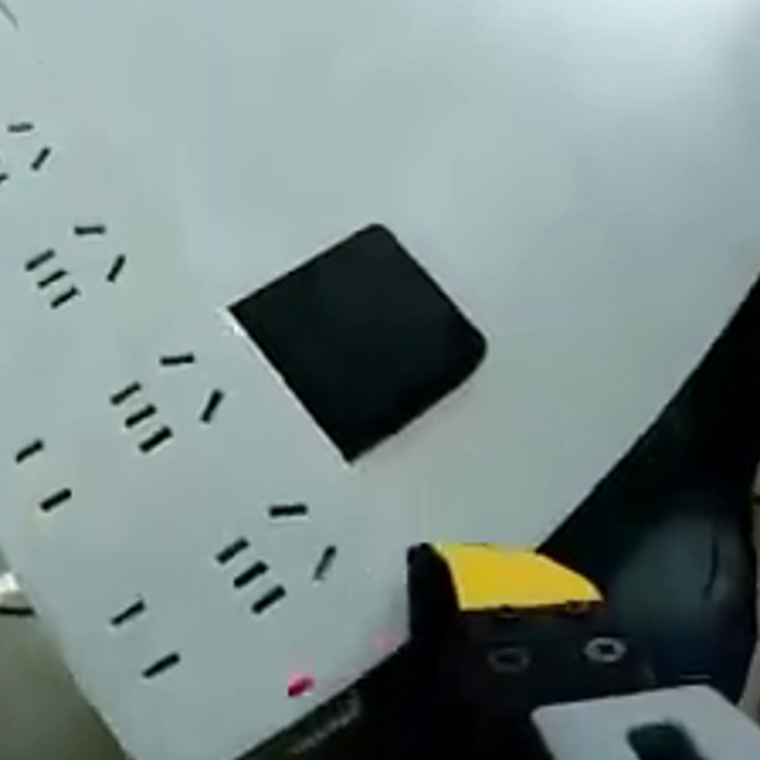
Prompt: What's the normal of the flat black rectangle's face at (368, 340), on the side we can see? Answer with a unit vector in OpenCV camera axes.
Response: x=0.26, y=-0.40, z=-0.88

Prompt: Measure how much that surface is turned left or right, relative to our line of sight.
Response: 16 degrees right

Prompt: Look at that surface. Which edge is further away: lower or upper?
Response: upper

